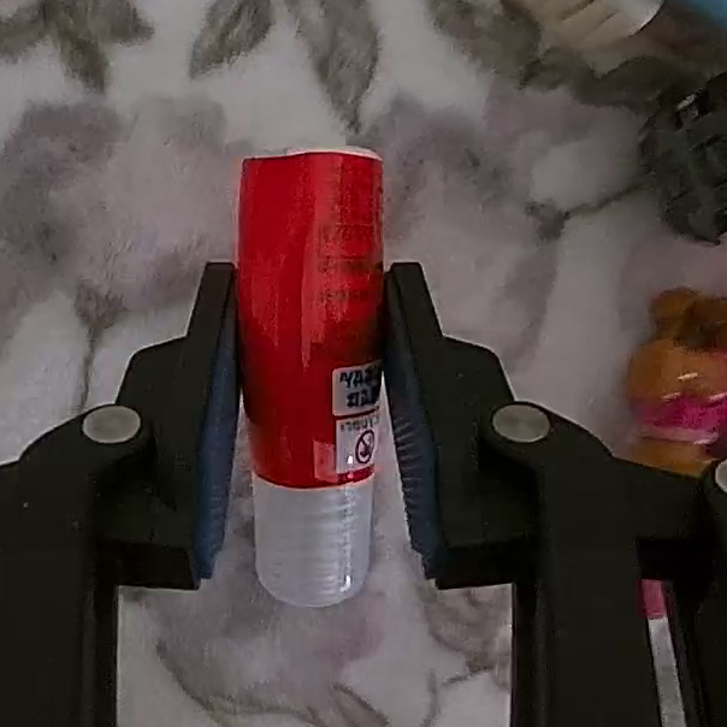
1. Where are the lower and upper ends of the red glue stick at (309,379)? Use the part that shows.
(319,606) and (299,150)
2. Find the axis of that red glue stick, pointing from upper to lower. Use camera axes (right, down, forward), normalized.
[0.04, 0.97, 0.25]
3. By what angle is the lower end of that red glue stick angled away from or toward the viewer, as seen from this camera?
Away by 17 deg
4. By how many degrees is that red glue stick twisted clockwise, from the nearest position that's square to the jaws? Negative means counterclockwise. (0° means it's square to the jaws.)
-3
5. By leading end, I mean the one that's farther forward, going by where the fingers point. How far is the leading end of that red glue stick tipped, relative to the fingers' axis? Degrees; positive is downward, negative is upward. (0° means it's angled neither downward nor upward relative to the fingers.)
-68
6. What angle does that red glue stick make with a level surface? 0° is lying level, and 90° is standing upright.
8 deg
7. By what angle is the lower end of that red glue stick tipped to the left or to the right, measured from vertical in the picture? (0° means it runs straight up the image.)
Right by 3 deg
